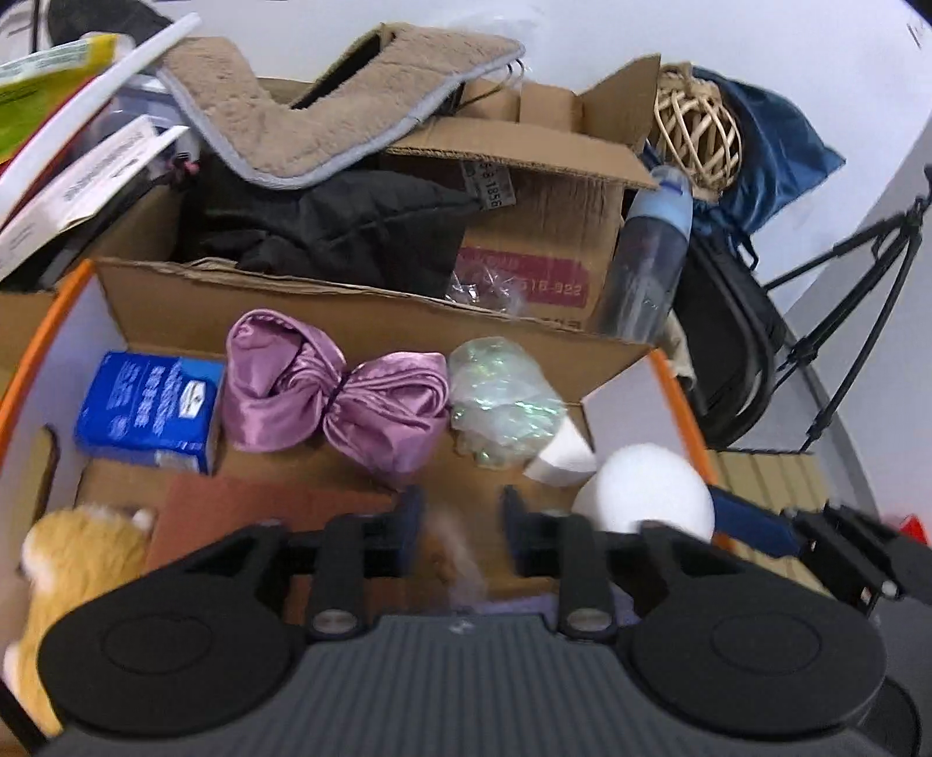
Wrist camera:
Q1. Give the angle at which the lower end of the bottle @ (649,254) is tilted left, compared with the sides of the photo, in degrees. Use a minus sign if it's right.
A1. 17

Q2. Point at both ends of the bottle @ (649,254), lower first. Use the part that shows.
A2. (621,341) and (674,166)

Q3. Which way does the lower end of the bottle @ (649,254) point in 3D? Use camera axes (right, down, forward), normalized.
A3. [-0.38, 0.93, -0.01]

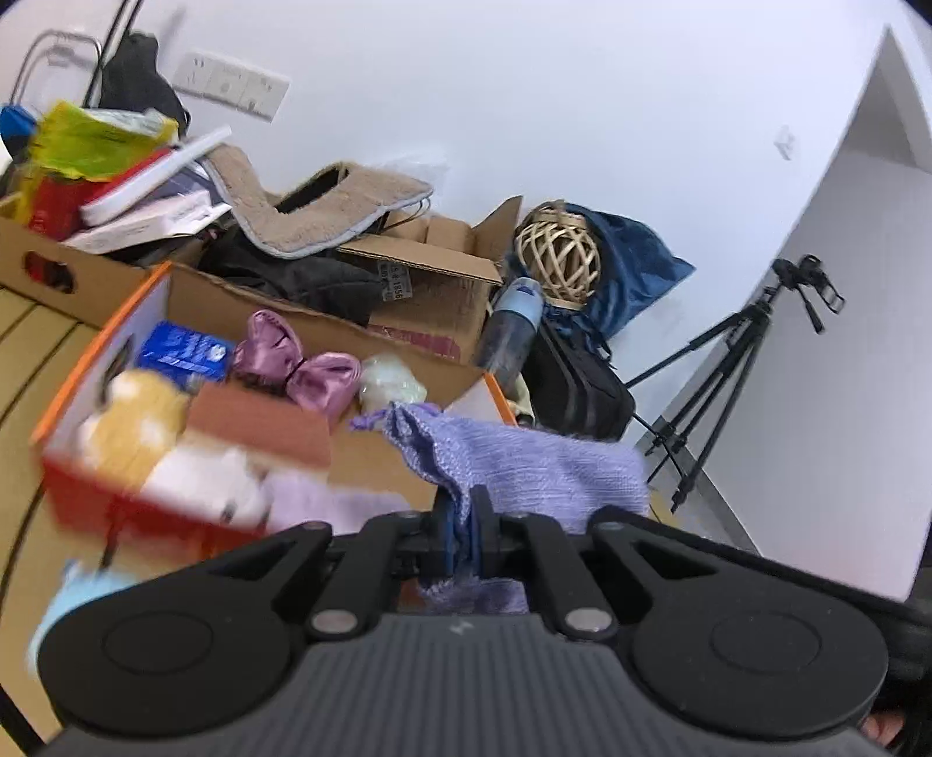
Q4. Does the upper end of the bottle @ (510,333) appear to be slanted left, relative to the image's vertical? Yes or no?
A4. no

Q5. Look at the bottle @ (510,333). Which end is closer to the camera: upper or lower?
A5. the lower end

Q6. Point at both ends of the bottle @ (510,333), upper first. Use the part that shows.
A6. (527,277) and (492,390)

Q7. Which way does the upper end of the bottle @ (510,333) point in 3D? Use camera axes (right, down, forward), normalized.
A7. [0.31, -0.88, 0.35]

